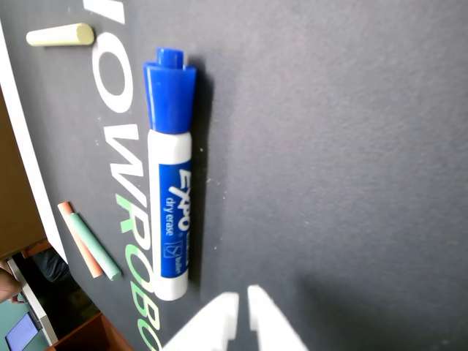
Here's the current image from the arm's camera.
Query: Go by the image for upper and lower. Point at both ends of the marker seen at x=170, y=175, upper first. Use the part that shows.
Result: x=168, y=48 and x=171, y=300
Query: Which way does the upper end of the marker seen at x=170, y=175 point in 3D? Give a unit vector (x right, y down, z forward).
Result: x=0.11, y=-0.88, z=-0.45
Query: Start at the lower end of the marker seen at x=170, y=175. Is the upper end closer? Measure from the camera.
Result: Yes.
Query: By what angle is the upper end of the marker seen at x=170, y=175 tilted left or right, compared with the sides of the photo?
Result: Left by 1 degree.
